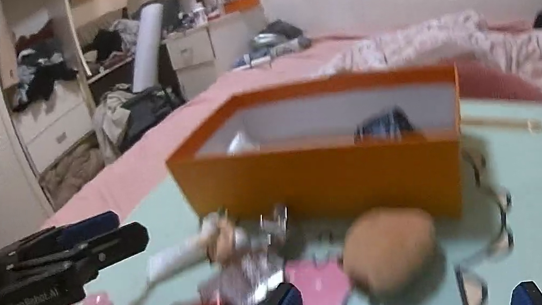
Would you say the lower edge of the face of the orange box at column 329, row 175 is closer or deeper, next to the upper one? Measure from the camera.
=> Deeper
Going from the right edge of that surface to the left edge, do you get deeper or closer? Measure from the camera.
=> Deeper
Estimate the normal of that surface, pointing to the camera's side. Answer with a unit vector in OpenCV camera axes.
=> [-0.39, 0.59, -0.71]
